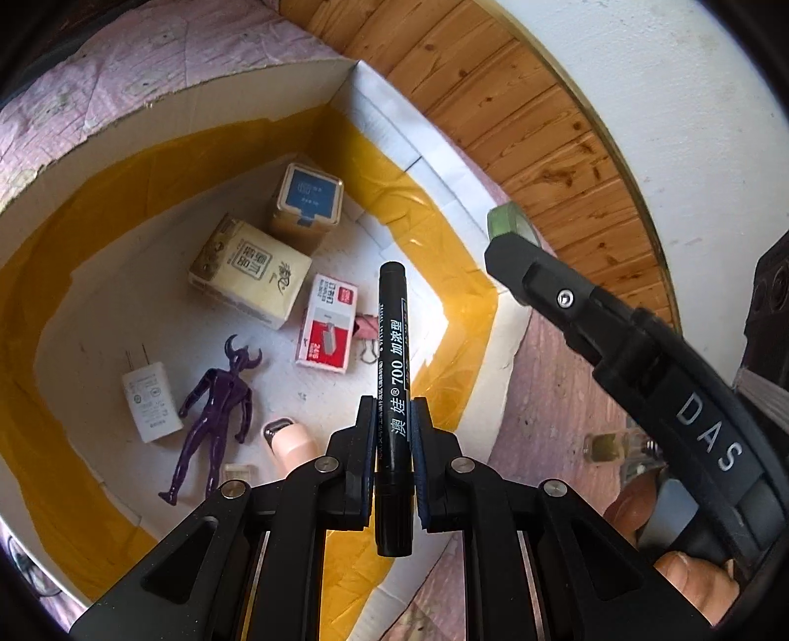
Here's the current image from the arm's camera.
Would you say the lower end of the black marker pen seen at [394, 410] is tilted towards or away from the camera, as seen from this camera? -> towards the camera
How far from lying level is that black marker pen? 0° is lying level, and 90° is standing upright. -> 13°
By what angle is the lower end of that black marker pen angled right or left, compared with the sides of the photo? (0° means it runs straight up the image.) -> 0°
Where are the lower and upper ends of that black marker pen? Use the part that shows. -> [393, 556] and [394, 262]
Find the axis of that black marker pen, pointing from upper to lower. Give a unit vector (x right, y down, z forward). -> [0.00, 0.83, -0.56]
